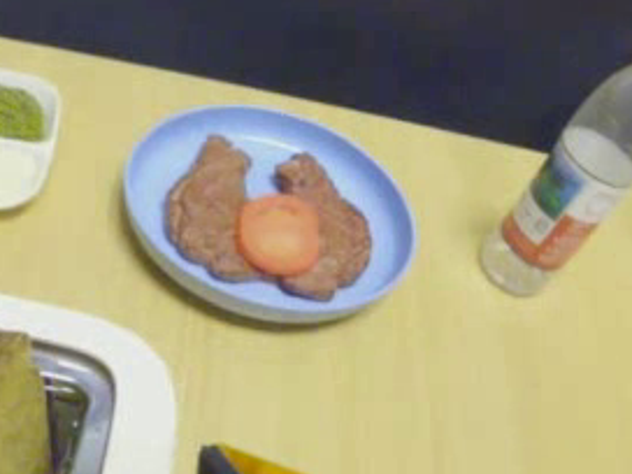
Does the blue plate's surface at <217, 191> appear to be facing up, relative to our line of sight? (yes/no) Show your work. Normal (right, down, forward): [0.34, -0.63, -0.69]
Result: Yes
